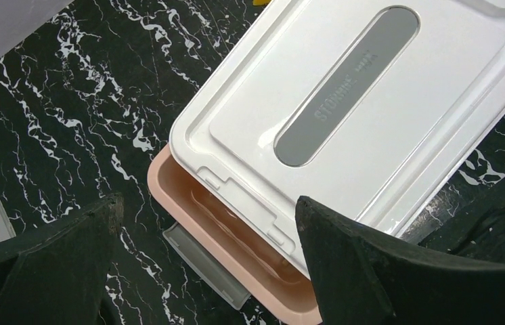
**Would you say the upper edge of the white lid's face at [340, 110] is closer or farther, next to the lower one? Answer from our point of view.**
Farther.

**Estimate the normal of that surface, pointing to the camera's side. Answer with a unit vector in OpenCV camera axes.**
(-0.09, -0.20, -0.97)

